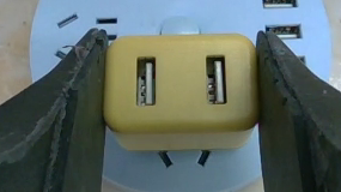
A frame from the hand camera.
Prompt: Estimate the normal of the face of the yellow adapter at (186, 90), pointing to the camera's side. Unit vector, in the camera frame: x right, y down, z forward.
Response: x=-0.02, y=-0.19, z=-0.98

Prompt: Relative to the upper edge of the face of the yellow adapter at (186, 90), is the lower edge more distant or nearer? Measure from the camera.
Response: nearer

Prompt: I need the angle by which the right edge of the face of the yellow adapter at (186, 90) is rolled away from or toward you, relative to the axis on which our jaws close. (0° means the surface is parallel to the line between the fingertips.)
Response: 0°

